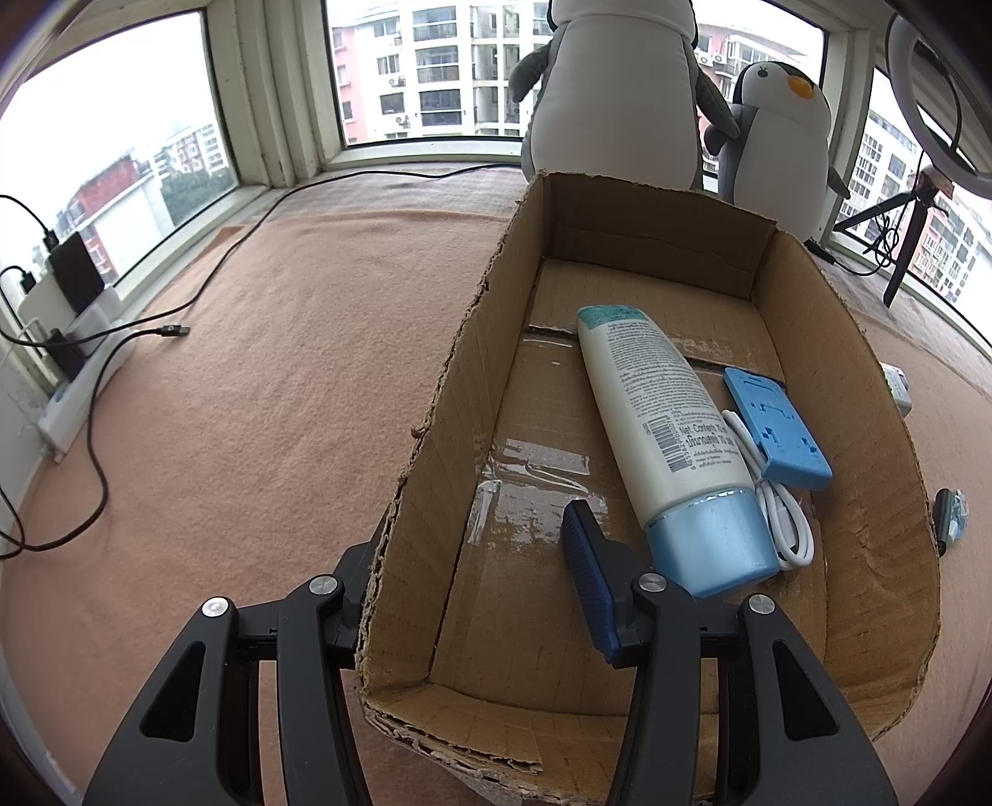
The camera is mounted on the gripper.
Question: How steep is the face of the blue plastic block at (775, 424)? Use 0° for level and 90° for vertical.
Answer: 17 deg

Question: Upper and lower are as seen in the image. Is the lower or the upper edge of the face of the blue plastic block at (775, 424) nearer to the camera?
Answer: Lower

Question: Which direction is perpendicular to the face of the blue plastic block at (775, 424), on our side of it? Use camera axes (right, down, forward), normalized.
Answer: [0.05, -0.82, -0.57]

